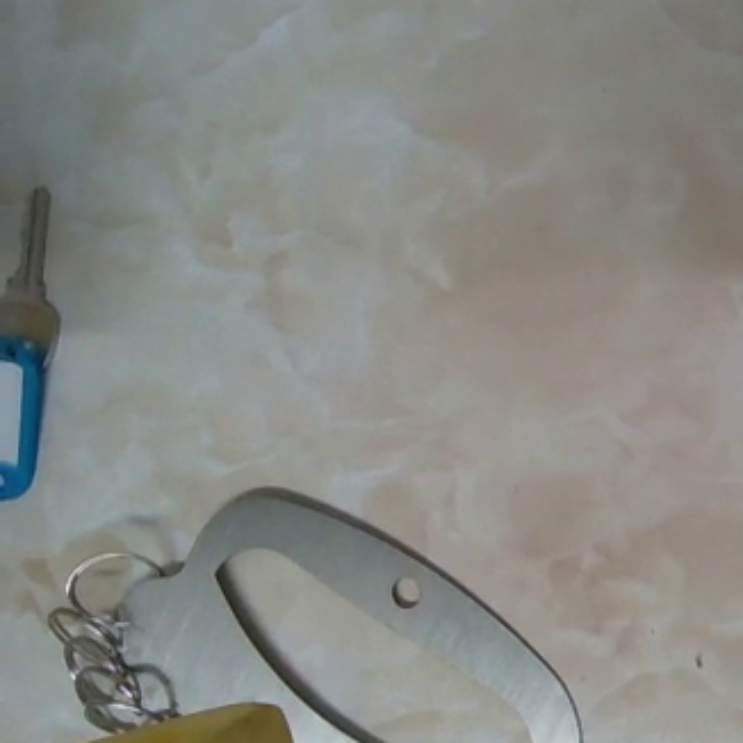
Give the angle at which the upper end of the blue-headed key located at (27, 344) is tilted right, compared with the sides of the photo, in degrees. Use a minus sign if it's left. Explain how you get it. Ends: upper (32, 188); lower (23, 499)
Result: 2
